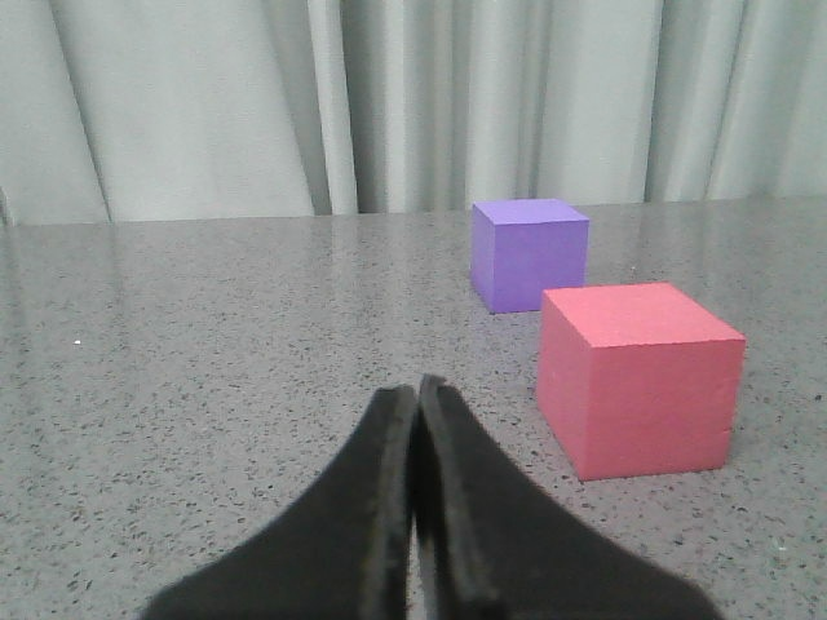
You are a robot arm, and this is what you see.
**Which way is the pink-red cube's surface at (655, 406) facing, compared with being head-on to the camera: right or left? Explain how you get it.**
Normal (right, down, forward): (0.10, 0.38, -0.92)
Result: right

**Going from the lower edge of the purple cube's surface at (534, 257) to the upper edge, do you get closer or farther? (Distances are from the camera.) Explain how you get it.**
Normal (right, down, forward): (0.12, 0.40, -0.91)
Result: closer

